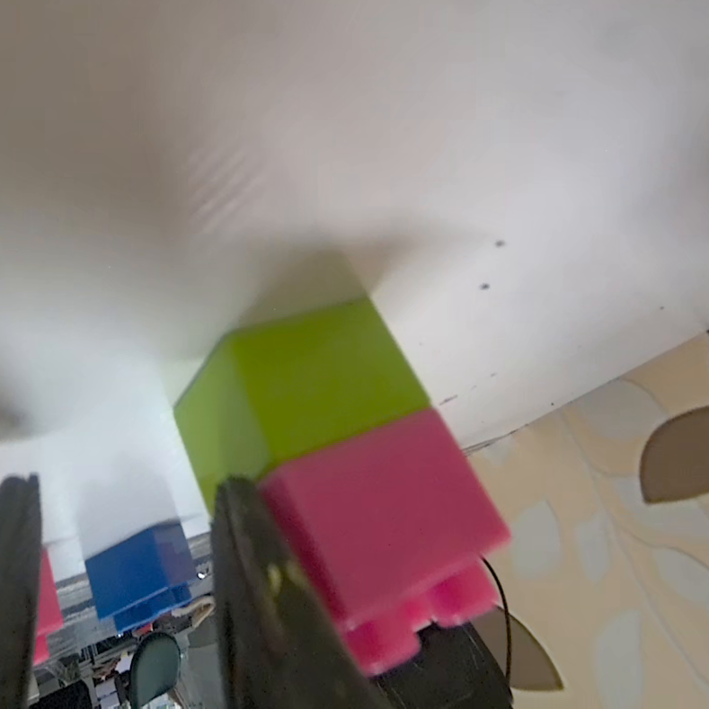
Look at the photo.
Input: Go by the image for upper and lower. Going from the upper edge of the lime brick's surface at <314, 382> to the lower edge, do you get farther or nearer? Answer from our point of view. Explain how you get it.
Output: Normal (right, down, forward): [0.46, -0.50, -0.74]
Result: nearer
